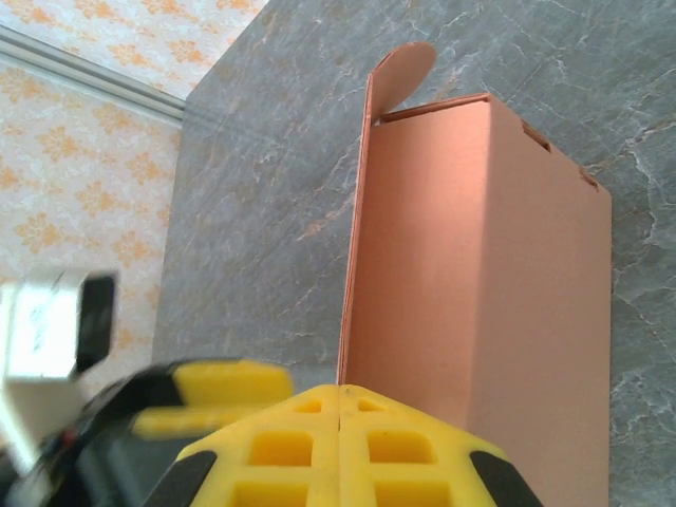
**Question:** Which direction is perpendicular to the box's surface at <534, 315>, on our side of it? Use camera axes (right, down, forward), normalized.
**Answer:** (0.63, -0.02, -0.77)

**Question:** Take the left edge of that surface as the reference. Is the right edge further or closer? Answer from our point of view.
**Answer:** further

